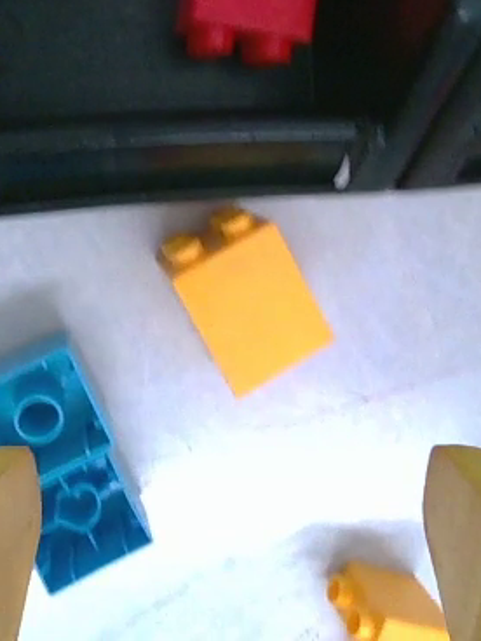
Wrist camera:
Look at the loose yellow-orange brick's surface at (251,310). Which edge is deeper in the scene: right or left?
right

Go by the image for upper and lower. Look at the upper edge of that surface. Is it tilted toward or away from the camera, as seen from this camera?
toward

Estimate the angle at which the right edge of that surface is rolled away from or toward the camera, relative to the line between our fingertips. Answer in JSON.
{"direction": "away", "degrees": 13}

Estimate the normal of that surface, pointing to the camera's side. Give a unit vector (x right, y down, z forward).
(0.24, 0.24, -0.94)

